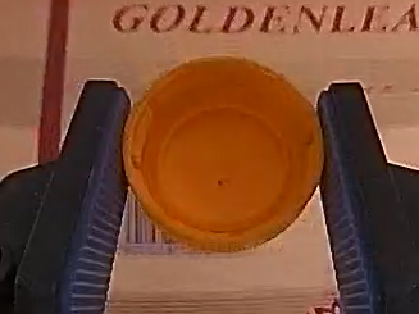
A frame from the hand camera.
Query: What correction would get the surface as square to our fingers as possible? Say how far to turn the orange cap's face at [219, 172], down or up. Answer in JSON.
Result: {"turn": "down", "degrees": 41}
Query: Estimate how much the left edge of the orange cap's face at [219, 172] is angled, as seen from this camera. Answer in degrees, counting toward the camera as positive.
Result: 6
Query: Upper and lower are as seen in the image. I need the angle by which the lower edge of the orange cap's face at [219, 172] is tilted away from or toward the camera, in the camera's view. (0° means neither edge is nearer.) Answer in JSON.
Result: {"direction": "toward", "degrees": 6}
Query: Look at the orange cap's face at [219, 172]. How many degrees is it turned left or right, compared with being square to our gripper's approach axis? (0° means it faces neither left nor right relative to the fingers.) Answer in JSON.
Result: {"direction": "right", "degrees": 8}
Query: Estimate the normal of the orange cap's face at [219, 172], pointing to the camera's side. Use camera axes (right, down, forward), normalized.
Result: [0.09, -0.13, -0.99]
